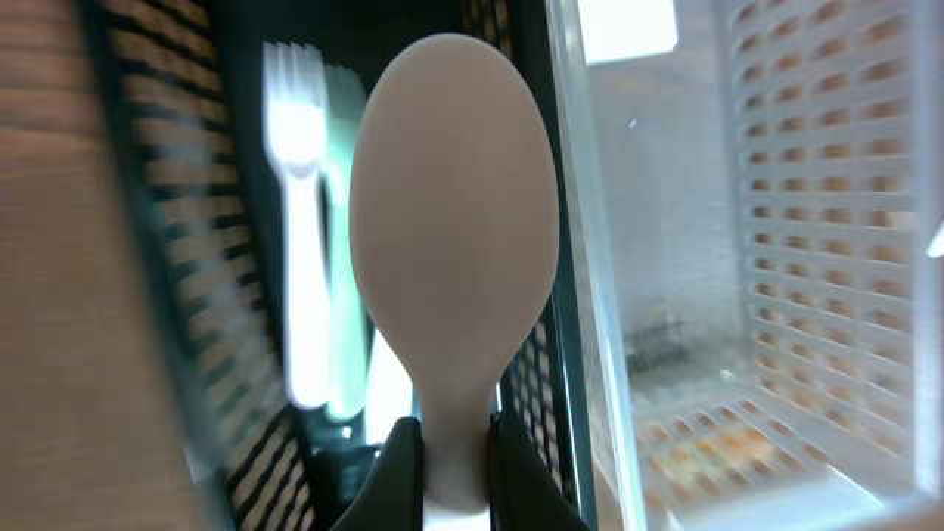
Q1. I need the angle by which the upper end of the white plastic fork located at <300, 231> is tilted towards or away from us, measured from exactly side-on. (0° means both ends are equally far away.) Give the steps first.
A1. Ends: upper <291, 44>; lower <310, 408>
Axis, lower to upper (right, down, forward): x=0.00, y=-0.99, z=-0.15
Result: Towards by 5 degrees.

